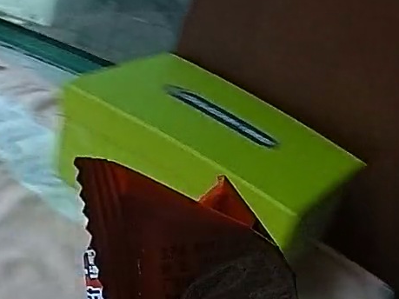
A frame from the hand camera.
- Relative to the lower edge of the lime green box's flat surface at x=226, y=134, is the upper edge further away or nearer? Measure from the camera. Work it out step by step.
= Normal (right, down, forward): x=0.26, y=-0.84, z=-0.48
Result: Further away.
